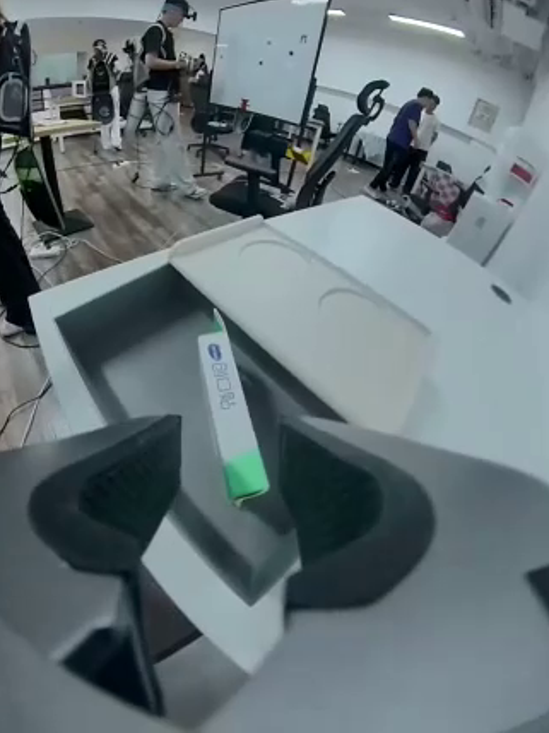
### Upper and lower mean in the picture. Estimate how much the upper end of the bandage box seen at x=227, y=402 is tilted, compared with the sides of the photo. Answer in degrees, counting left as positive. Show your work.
Ends: upper x=204, y=311; lower x=253, y=501
Result: 14

